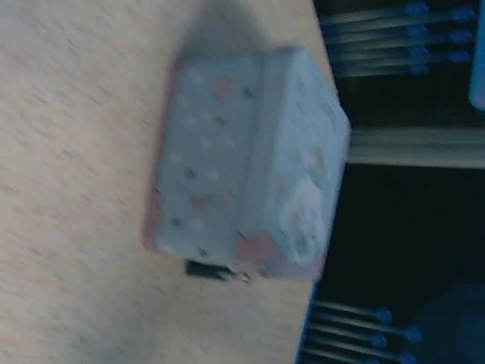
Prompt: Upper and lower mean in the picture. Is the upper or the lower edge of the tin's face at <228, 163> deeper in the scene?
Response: the upper edge

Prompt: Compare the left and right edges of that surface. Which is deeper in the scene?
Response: the left edge

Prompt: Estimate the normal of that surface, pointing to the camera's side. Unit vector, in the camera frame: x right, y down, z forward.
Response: x=-0.35, y=-0.19, z=-0.92

